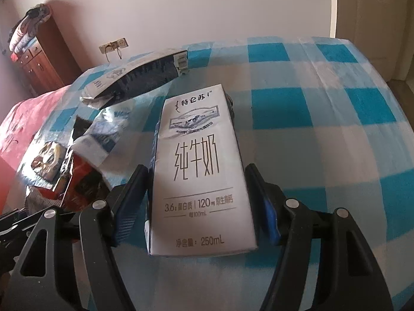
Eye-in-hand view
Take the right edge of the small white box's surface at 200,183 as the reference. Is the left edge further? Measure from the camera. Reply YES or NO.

YES

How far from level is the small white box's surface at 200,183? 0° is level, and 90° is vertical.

4°

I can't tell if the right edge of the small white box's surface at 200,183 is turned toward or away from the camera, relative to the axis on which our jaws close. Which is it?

Toward the camera

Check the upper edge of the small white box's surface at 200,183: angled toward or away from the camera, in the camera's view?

Away from the camera

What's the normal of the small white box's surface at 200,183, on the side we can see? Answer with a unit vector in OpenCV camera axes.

[-0.23, -0.55, -0.80]

